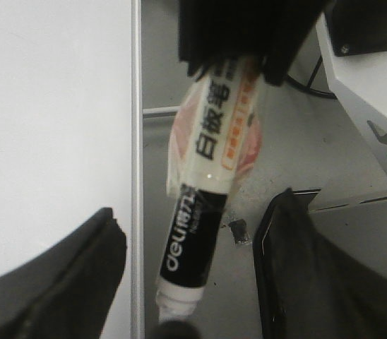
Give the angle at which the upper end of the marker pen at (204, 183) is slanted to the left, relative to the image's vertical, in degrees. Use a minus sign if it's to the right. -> -14
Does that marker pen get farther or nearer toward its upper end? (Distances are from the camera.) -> Nearer.
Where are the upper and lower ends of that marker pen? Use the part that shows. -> (238, 53) and (168, 324)
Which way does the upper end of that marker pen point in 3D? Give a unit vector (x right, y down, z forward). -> (0.25, -0.96, -0.09)
